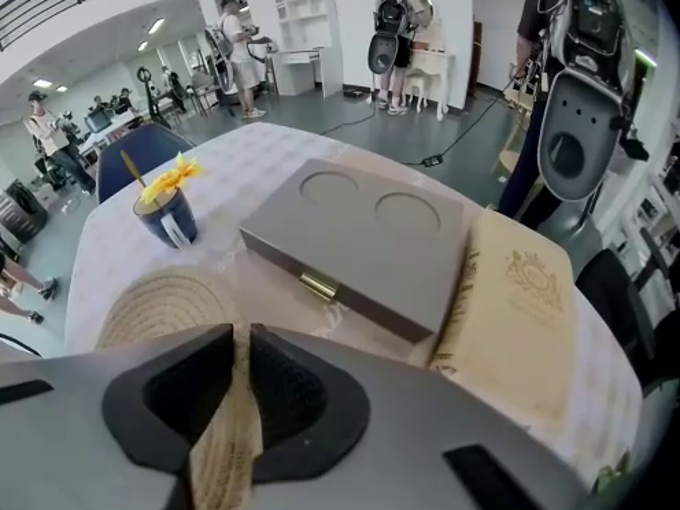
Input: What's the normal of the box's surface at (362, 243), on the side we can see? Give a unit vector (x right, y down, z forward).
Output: [0.09, -0.57, -0.82]
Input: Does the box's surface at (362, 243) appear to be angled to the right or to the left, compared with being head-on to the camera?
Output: to the right
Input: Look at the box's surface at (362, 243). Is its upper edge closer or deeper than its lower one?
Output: deeper
